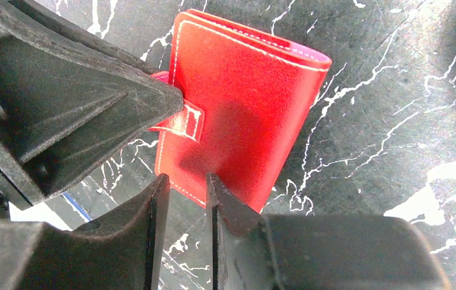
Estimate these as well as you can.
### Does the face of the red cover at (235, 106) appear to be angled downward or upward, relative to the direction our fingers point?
Up

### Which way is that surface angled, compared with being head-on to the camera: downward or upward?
Down

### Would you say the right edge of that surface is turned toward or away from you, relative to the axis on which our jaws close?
Toward

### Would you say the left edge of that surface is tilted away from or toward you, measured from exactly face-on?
Away

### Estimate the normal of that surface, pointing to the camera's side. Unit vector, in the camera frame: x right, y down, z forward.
[-0.48, 0.36, -0.80]

